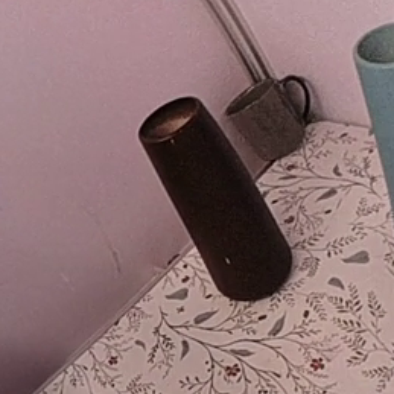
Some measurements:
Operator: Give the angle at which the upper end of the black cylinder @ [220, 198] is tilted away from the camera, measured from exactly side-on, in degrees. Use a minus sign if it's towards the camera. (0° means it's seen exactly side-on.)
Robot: -32
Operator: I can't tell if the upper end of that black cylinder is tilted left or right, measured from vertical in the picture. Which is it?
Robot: left
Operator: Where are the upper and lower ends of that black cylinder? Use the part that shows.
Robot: [163, 106] and [268, 295]
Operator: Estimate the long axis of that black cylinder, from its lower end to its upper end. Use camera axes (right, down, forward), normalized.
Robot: (-0.45, -0.75, -0.49)
